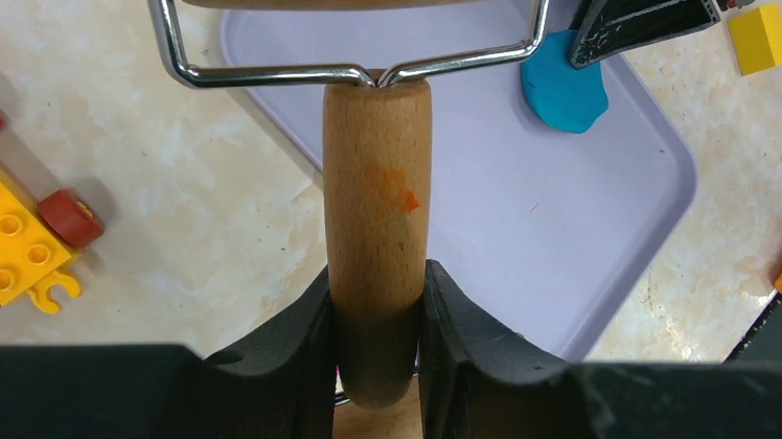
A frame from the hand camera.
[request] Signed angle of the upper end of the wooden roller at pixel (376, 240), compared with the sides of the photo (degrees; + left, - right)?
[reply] -2
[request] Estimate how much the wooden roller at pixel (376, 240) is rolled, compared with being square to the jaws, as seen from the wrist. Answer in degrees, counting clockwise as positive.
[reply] 2
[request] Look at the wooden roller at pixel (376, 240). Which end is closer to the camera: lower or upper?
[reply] The upper end
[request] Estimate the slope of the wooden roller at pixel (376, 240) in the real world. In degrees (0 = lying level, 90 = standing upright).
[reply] 26°
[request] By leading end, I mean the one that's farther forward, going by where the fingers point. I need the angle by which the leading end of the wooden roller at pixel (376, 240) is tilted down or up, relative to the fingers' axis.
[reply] Up by 64°
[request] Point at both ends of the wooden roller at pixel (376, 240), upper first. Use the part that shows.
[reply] (381, 79) and (371, 407)
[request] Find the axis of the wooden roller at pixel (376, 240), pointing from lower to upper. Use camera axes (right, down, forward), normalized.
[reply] (0.04, -0.91, -0.41)
